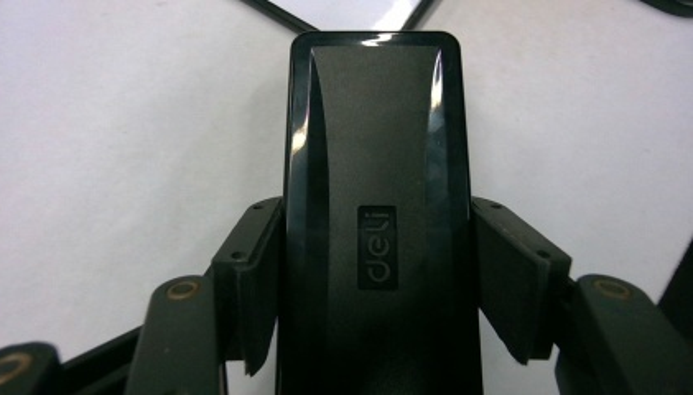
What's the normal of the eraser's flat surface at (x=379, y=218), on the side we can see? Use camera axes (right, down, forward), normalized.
(-0.03, -0.20, -0.98)

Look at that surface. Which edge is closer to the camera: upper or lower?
Lower.

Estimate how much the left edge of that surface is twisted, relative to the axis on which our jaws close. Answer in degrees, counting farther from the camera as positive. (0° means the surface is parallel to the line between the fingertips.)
2

